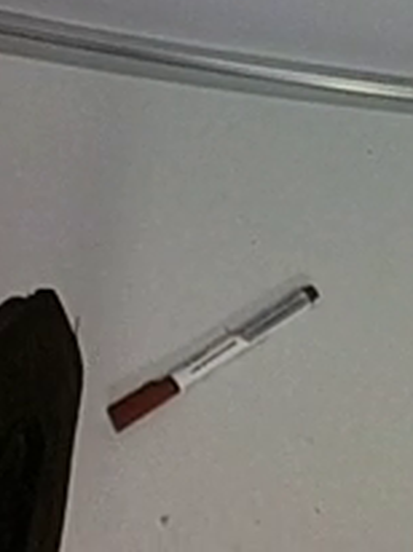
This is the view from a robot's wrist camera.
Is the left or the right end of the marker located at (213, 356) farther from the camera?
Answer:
the right end
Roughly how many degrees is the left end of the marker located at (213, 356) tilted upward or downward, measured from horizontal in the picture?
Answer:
33° downward
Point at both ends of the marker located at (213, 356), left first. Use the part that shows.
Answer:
(110, 421) and (315, 288)
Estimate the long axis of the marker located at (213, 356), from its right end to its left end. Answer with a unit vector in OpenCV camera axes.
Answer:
(-0.78, 0.49, -0.39)
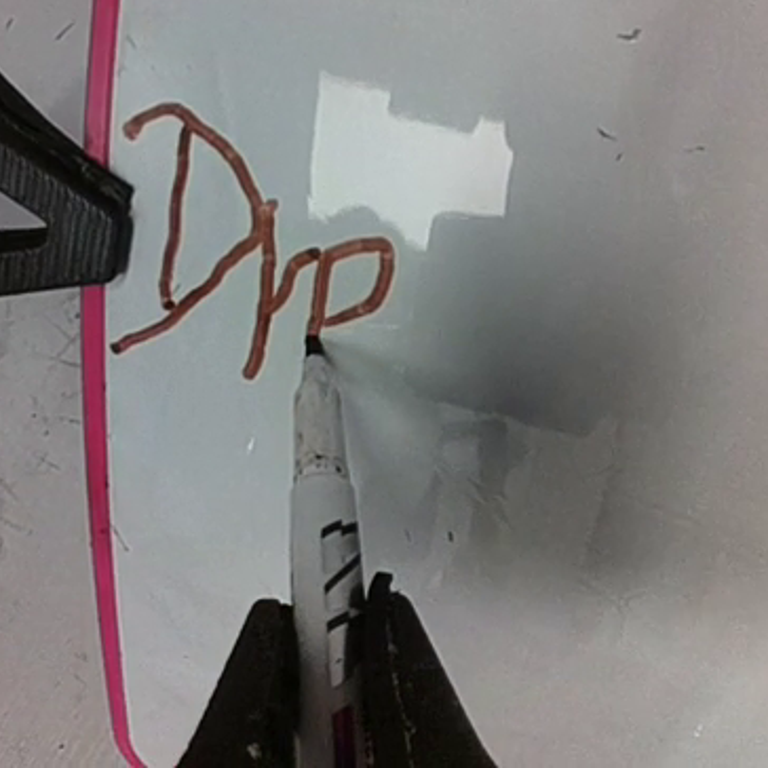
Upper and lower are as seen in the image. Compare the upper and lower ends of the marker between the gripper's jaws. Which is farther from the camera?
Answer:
the upper end
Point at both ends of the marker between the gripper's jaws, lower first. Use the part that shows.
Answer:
(334, 767) and (315, 336)
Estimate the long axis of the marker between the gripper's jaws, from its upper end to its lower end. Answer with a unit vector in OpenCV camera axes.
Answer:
(0.10, 0.60, -0.79)
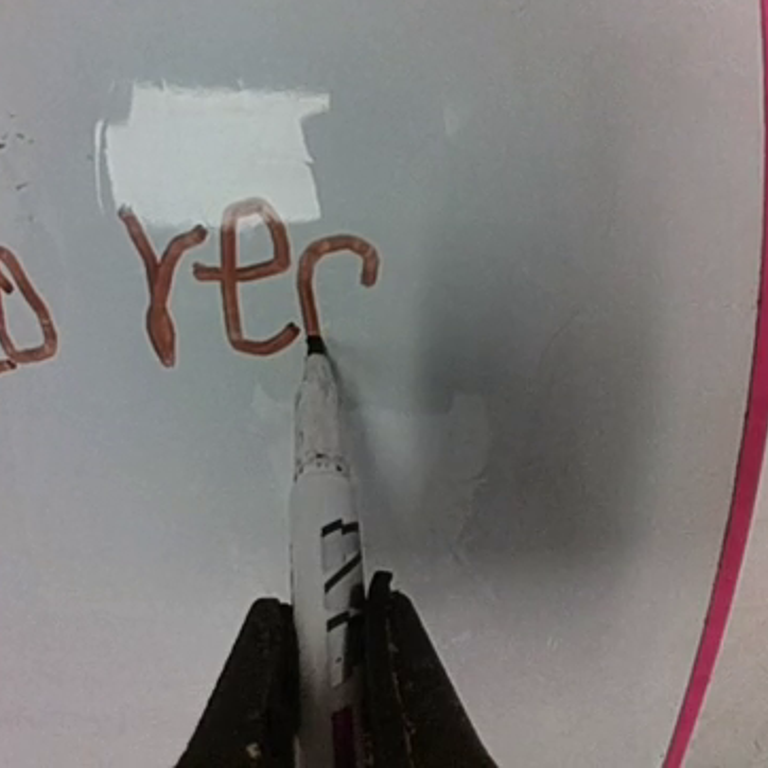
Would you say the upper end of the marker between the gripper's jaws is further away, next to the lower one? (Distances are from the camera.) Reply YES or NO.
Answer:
YES
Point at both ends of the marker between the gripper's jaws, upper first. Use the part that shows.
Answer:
(317, 336) and (333, 767)
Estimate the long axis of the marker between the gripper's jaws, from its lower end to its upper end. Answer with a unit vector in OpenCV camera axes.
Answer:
(-0.10, -0.51, 0.86)
